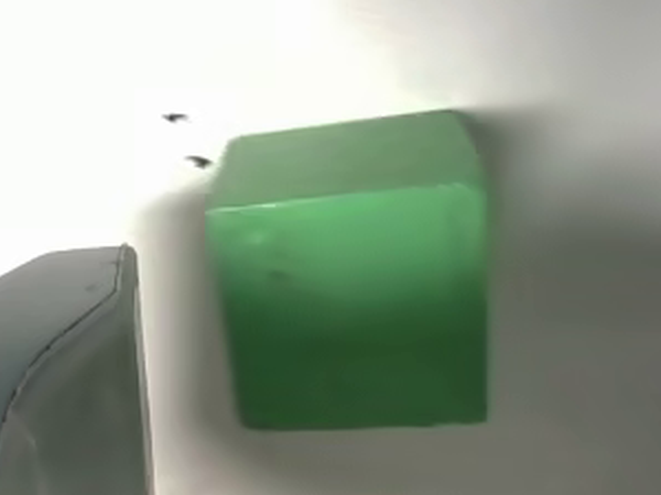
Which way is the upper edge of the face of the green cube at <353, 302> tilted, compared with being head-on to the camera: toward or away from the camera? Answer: Toward.
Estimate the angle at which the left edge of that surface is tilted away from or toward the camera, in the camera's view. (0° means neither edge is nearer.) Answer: 0°.
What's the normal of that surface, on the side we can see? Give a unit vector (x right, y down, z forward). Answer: [-0.02, 0.26, -0.97]
